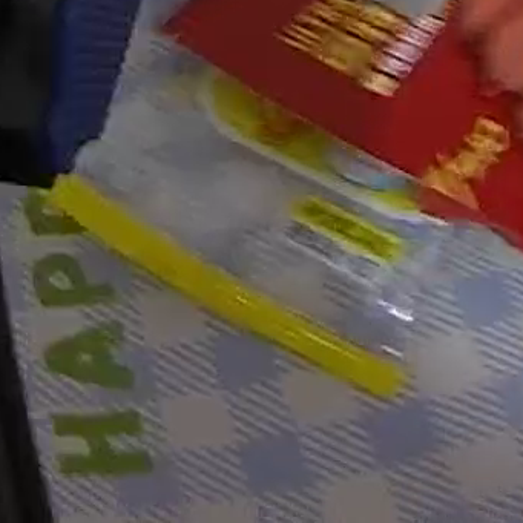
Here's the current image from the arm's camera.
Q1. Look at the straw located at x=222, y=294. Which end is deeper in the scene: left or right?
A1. The left end.

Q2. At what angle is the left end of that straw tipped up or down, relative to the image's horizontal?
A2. Up by 30°.

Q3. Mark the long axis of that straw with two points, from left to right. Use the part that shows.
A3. x=52, y=182 and x=403, y=388

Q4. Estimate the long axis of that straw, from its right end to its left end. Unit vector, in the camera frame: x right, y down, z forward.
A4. [-0.84, -0.52, 0.16]

